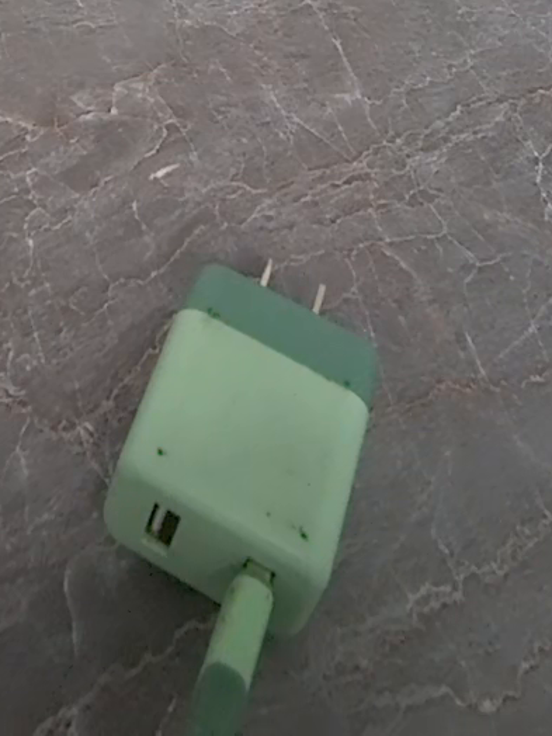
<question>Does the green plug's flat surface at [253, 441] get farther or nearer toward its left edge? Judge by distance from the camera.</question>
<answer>nearer</answer>
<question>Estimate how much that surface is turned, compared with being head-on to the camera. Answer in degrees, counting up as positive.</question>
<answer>22</answer>
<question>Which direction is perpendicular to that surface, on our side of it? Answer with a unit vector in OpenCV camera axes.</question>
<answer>x=0.20, y=-0.43, z=-0.88</answer>
